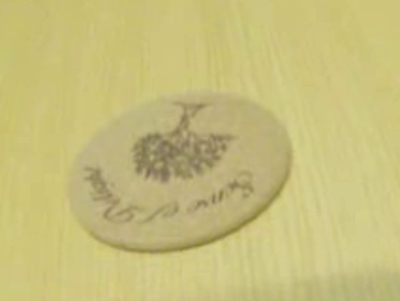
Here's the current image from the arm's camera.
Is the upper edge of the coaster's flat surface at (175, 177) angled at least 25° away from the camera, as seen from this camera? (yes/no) yes
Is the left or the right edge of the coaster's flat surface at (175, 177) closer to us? right
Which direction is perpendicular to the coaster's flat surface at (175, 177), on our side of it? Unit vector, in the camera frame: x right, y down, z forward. x=-0.23, y=-0.68, z=-0.70
